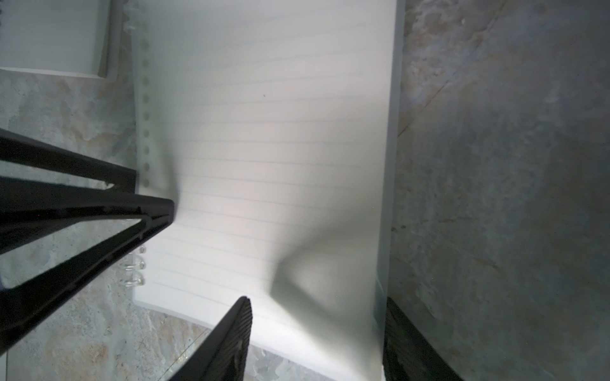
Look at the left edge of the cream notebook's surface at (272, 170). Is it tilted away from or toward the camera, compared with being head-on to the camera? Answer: away
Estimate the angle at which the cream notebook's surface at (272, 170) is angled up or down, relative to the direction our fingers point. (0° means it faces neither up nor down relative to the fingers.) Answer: 21° up
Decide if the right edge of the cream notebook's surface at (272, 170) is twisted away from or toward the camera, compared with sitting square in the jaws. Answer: toward
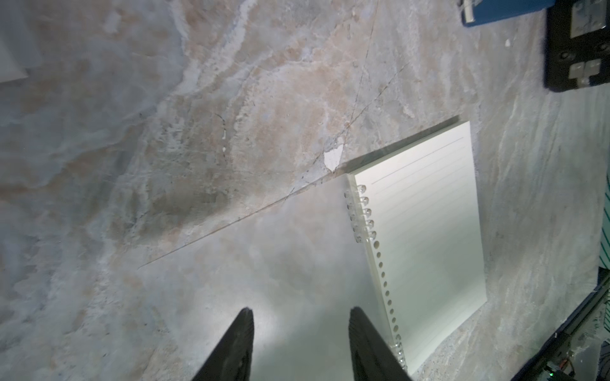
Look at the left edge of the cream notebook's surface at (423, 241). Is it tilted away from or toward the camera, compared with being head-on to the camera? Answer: toward
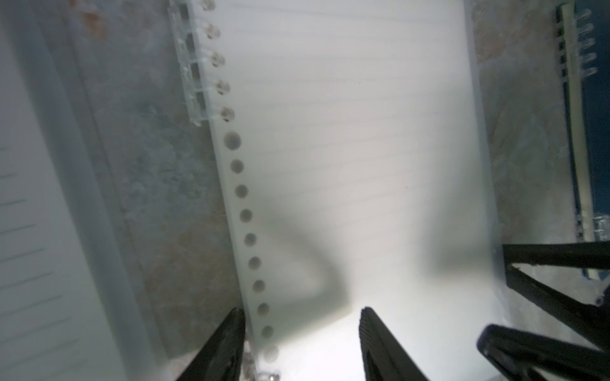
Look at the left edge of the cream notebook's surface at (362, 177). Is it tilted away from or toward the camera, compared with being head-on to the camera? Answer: toward
